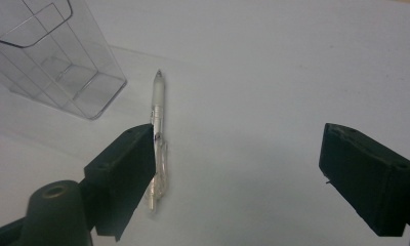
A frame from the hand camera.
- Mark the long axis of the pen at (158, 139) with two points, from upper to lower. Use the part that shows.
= (157, 70) and (159, 211)
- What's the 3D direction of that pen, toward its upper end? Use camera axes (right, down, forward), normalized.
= [-0.11, -0.86, 0.49]
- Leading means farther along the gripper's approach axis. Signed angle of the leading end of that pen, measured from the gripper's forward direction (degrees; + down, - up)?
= -43
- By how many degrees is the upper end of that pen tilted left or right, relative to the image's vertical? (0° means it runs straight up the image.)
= left by 1°
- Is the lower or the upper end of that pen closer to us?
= the lower end
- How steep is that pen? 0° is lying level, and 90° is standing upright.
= 4°
